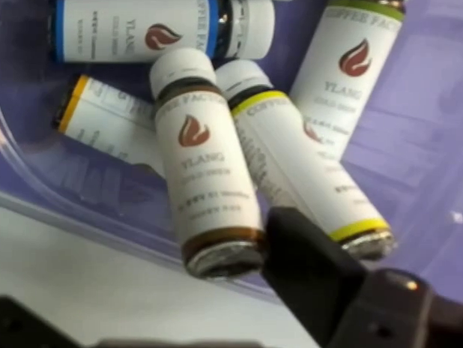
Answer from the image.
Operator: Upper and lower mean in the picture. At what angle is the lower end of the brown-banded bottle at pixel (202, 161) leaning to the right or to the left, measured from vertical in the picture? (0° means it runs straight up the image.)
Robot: 11 deg right
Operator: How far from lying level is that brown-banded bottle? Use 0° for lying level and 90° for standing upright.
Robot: 41 deg
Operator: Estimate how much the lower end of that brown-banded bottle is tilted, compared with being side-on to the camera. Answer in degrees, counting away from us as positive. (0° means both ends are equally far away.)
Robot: -31
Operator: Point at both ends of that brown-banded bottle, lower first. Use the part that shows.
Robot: (226, 278) and (180, 46)
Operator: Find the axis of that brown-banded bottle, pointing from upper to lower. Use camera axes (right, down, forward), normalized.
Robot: x=0.18, y=0.86, z=-0.47
